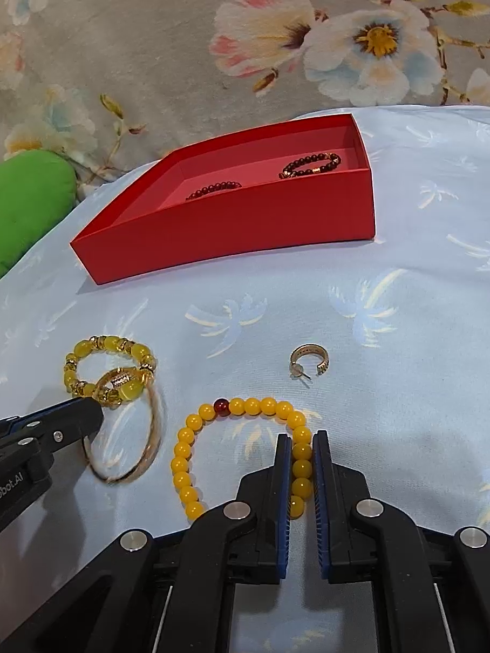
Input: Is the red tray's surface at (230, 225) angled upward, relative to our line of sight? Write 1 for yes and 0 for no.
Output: 0
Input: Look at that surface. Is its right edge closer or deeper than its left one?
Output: closer
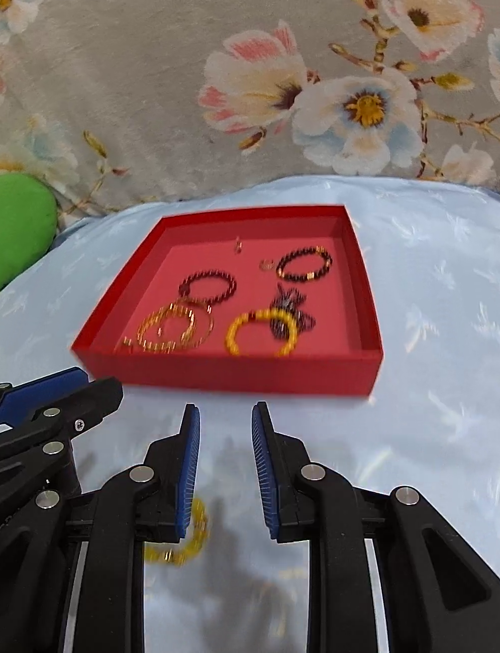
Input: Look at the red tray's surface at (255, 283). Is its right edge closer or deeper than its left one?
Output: closer
